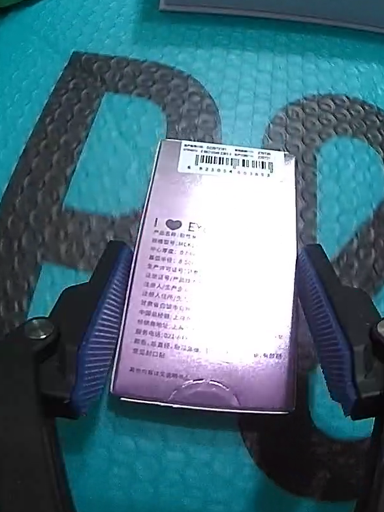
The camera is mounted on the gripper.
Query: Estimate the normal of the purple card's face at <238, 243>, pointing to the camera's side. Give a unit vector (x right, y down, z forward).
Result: [0.03, -0.30, -0.95]
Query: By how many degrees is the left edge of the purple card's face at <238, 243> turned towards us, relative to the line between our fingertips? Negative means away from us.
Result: 3
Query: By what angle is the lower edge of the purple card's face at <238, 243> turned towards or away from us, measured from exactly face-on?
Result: towards by 20 degrees
